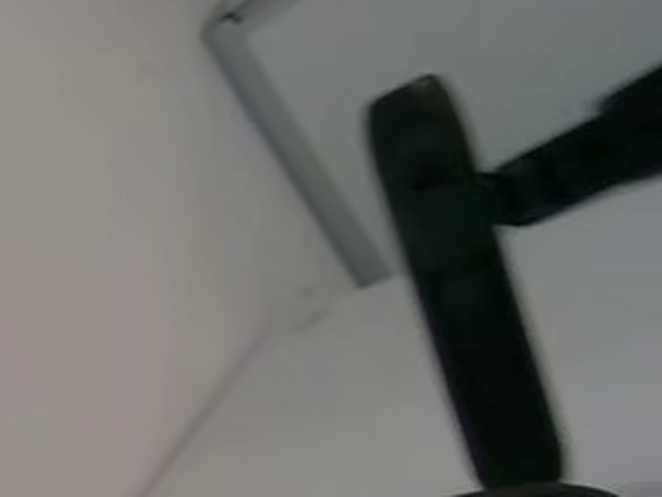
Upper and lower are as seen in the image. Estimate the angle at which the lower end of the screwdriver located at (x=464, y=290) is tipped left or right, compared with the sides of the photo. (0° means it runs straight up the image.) 18 deg right
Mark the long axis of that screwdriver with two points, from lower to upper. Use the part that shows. (x=526, y=488) and (x=399, y=89)
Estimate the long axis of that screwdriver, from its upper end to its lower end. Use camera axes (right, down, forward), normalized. x=0.35, y=0.94, z=-0.02
